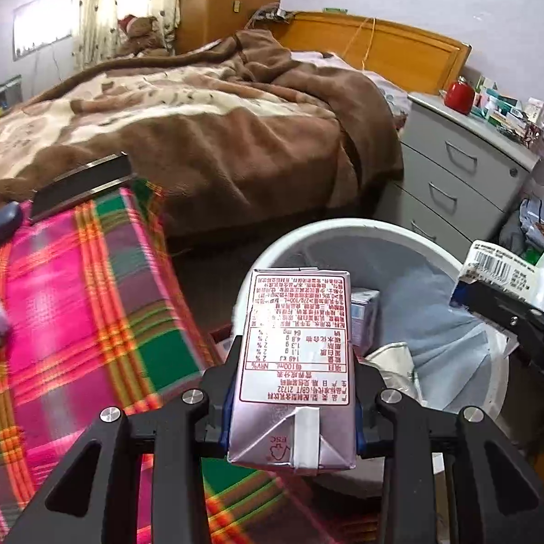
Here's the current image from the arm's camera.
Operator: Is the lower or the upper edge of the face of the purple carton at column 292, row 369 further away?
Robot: The upper edge.
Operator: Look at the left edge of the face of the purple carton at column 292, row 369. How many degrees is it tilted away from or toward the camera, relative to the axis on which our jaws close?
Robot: 3° away from the camera.
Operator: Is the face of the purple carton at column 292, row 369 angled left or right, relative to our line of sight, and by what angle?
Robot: 2° left.
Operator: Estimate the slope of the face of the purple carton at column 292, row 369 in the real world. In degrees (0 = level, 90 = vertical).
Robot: 11°.
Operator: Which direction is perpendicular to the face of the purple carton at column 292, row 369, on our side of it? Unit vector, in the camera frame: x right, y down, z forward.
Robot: x=-0.09, y=-0.57, z=-0.82
